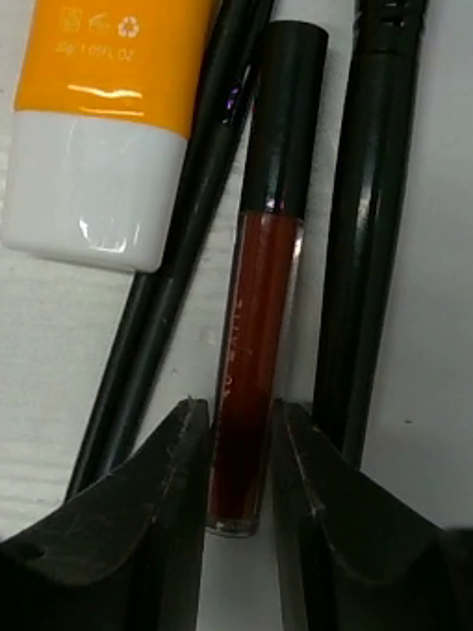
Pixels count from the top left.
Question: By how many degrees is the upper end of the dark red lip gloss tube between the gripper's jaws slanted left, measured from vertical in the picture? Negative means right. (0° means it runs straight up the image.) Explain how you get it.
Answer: Ends: upper (298, 22); lower (227, 535)
Result: -8

